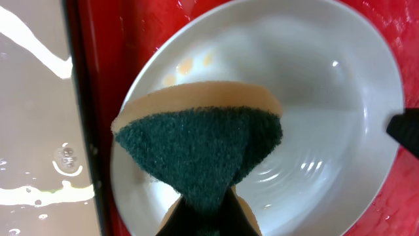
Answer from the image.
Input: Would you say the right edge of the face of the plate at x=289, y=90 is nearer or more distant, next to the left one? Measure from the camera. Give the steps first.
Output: Normal (right, down, forward): (0.20, 0.30, -0.93)
Result: More distant
